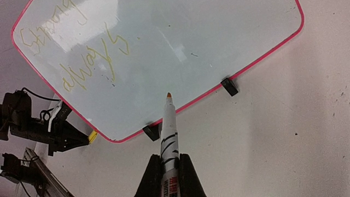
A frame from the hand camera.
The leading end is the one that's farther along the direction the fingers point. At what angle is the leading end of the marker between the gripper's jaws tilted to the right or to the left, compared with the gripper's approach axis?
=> 0 degrees
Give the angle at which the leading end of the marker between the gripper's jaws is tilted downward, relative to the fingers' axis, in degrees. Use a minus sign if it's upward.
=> -1
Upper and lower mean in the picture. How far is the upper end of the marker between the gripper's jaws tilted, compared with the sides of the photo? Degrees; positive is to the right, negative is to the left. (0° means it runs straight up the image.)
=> 0
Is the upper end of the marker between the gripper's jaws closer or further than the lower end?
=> further
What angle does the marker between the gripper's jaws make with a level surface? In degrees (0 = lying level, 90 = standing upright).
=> 22 degrees
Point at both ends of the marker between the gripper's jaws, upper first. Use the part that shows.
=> 169,93 and 169,196
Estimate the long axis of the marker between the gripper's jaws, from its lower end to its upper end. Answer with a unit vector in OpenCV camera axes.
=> x=-0.02, y=-0.61, z=0.79
